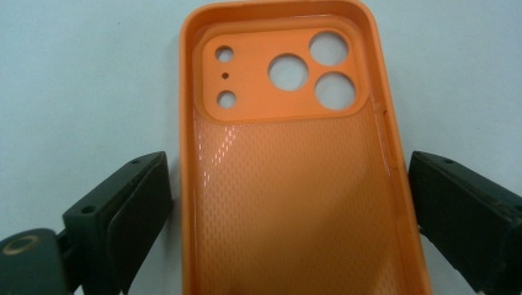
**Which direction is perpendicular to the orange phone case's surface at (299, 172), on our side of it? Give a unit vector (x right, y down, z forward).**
x=0.00, y=-0.23, z=-0.97

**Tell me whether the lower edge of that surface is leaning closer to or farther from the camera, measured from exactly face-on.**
closer to the camera

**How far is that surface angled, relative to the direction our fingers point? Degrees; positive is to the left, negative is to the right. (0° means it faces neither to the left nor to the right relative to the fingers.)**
0

